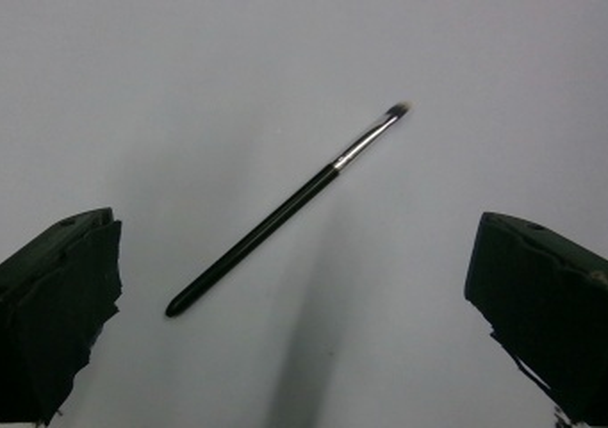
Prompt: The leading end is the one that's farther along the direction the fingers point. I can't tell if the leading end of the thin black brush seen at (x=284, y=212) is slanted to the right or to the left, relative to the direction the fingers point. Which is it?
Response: To the right

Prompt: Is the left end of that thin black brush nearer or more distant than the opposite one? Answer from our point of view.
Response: Nearer

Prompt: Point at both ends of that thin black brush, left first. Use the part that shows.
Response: (x=167, y=315) and (x=406, y=104)

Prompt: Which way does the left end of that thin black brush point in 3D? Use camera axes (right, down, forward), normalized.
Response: (-0.72, 0.65, -0.25)

